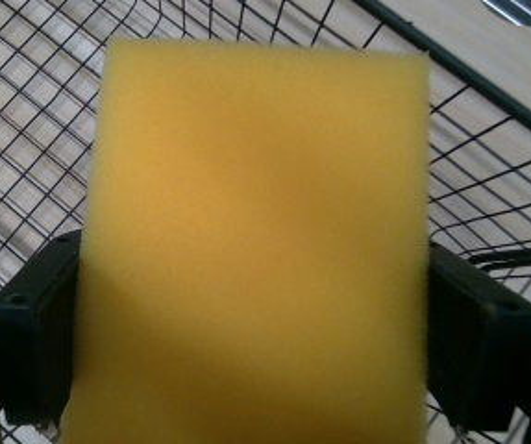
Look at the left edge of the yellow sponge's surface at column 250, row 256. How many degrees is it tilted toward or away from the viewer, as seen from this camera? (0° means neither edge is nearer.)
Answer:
Toward by 5 degrees.
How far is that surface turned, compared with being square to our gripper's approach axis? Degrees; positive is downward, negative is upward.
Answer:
-21
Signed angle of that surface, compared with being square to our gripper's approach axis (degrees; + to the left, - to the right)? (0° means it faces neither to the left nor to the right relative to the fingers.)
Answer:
2
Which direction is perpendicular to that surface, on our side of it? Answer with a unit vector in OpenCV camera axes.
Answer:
x=0.13, y=-0.05, z=-0.99
